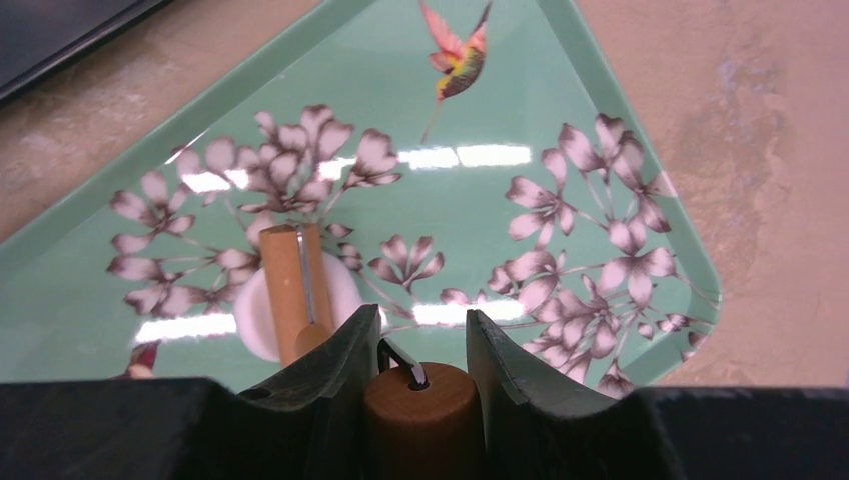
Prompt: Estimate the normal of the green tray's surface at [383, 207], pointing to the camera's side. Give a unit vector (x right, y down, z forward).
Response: (0.11, 0.23, -0.97)

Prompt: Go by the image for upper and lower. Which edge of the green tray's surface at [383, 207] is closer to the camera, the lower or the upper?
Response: upper

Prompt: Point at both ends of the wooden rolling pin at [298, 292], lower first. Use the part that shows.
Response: [308, 362] and [289, 224]

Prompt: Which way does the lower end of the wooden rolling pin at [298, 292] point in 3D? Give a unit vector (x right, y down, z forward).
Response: (0.06, 0.98, 0.21)

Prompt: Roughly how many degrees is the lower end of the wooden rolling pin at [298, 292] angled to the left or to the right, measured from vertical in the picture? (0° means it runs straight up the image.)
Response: right by 8°

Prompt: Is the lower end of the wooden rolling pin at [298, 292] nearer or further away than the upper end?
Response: further away

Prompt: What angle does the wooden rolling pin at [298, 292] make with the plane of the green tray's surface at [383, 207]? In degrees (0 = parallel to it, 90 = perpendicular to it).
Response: 2°

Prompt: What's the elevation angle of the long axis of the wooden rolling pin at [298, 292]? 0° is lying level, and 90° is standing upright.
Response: 1°

